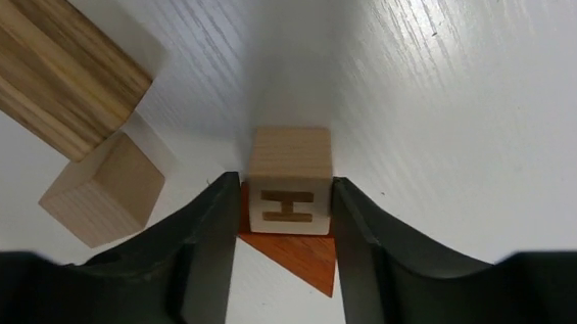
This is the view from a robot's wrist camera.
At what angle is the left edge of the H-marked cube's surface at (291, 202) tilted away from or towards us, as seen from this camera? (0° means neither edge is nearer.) away by 2°
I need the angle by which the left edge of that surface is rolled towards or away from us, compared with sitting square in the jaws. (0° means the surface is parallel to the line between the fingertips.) away by 2°
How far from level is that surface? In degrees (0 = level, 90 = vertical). 3°
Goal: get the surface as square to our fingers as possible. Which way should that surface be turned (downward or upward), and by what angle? turn it down by 17°
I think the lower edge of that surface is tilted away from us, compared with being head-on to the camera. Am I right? yes
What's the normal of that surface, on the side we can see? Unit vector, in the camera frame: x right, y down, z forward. x=-0.03, y=0.61, z=-0.80
